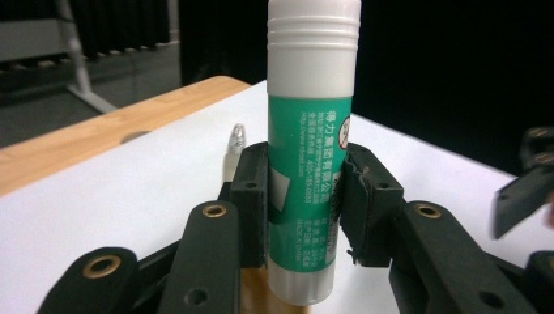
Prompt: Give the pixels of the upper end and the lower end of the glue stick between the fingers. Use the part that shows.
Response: (321, 0) and (293, 304)

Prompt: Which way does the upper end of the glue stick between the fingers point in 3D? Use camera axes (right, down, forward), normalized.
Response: x=0.06, y=-0.97, z=-0.23

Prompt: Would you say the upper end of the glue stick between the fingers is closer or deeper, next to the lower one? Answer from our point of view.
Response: closer

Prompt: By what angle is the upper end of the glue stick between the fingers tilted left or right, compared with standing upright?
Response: 11 deg left

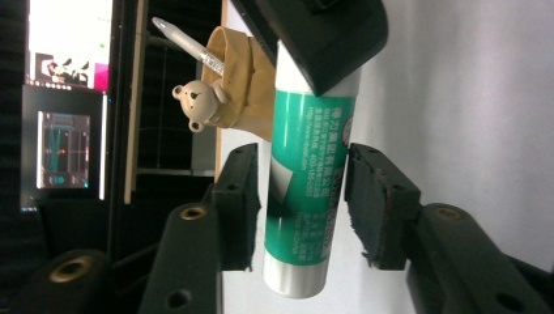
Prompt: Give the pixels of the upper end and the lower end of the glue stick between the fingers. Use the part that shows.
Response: (320, 45) and (292, 297)

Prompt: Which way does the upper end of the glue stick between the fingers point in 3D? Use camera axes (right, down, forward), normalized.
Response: x=0.07, y=-0.93, z=-0.35

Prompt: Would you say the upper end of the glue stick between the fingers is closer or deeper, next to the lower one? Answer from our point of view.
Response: closer

